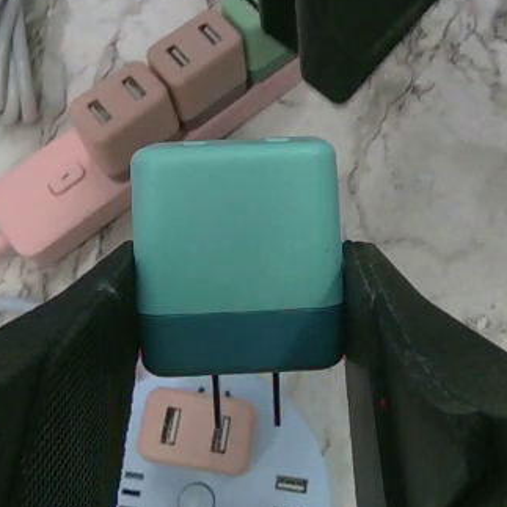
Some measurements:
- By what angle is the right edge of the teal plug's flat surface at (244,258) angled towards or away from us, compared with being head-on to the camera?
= 1 deg towards
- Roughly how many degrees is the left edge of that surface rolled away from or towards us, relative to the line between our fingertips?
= 1 deg towards
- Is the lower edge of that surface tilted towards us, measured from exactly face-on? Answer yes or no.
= no
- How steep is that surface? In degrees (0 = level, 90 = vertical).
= 25 deg
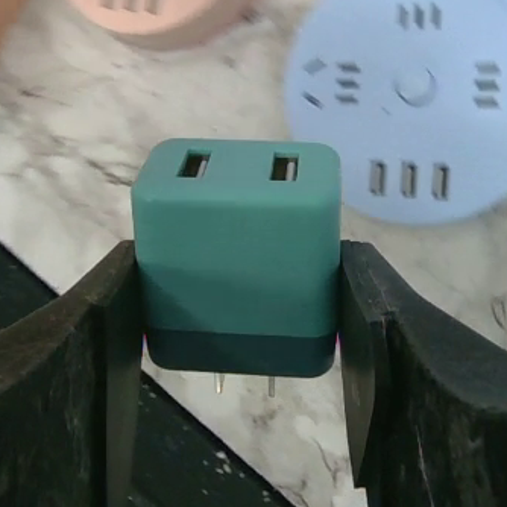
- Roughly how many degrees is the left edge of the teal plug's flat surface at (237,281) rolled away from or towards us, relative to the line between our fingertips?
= 4 deg away
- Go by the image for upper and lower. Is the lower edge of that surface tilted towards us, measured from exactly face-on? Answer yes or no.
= no
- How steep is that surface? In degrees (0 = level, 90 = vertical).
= 32 deg
